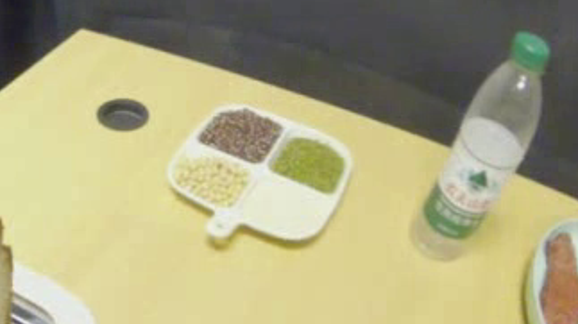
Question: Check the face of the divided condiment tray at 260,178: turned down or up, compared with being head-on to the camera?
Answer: Up.

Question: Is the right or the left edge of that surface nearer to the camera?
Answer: The left edge.

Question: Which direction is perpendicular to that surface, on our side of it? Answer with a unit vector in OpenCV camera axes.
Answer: (0.24, -0.72, -0.65)

